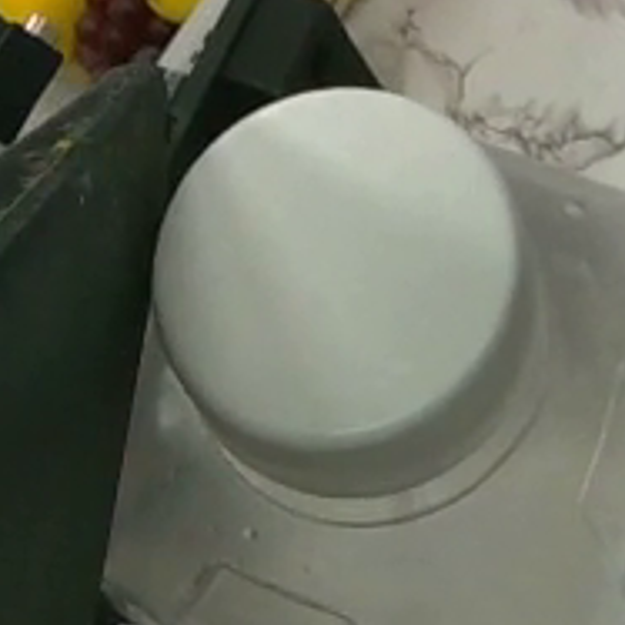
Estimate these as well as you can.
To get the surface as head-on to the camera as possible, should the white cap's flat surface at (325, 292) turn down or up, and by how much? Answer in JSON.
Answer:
{"turn": "down", "degrees": 14}
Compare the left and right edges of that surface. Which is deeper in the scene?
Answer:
left
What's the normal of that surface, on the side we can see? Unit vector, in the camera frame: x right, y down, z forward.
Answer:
x=-0.22, y=-0.23, z=-0.95
